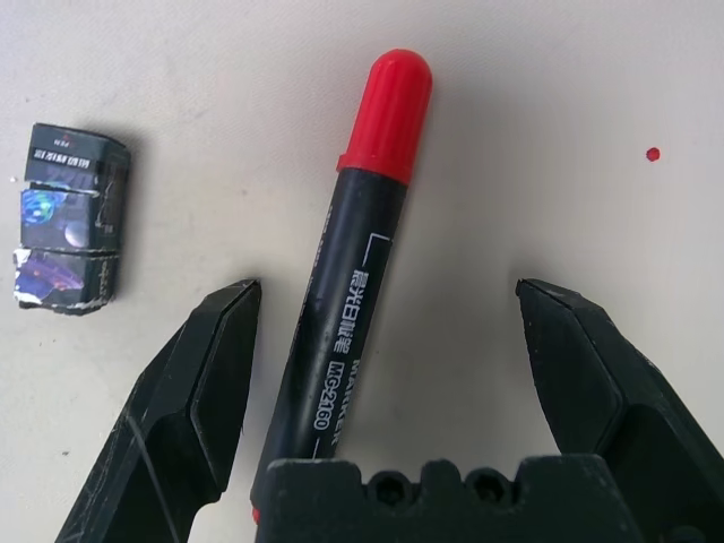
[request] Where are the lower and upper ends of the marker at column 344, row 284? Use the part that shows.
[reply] column 277, row 525 and column 410, row 51
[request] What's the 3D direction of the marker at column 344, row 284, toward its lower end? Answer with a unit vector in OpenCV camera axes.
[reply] (-0.27, 0.96, 0.01)
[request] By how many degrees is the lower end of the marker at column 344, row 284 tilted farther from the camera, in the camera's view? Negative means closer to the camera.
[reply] 4
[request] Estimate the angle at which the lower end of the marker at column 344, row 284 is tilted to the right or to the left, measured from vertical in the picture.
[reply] left by 16°
